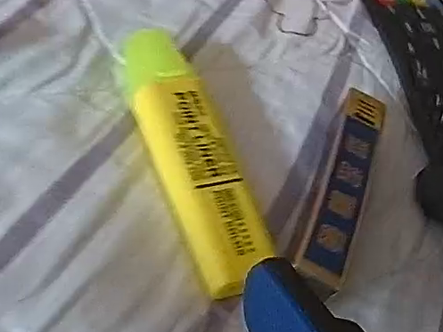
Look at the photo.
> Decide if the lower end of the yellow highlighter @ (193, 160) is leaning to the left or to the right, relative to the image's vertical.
Right
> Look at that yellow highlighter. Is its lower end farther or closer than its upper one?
Closer
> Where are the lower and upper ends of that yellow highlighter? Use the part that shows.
(245, 289) and (134, 33)
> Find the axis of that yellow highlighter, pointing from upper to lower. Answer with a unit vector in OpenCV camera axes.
(0.37, 0.78, -0.51)
